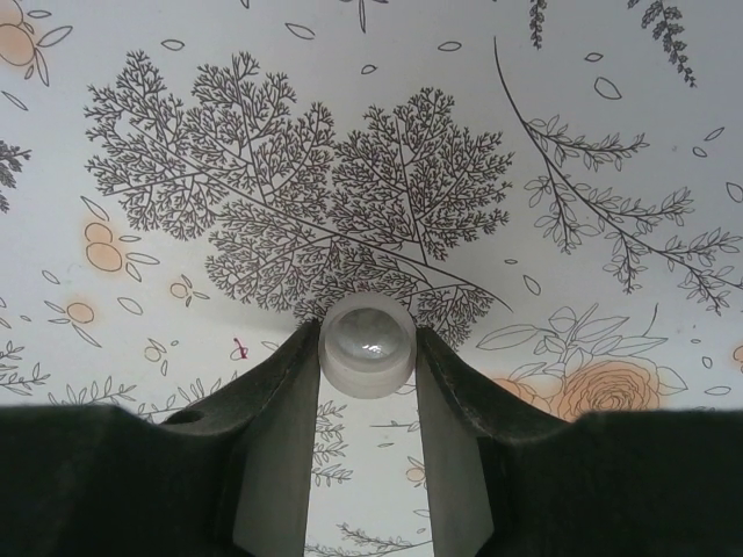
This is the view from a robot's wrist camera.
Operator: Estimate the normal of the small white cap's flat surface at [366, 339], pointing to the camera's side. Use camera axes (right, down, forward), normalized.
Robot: x=0.02, y=0.14, z=-0.99
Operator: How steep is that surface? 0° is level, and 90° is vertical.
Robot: 18 degrees
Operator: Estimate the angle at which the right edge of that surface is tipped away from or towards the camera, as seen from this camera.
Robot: away from the camera by 1 degree
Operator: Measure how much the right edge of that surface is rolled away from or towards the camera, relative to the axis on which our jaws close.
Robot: away from the camera by 2 degrees
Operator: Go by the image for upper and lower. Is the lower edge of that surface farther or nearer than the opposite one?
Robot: farther
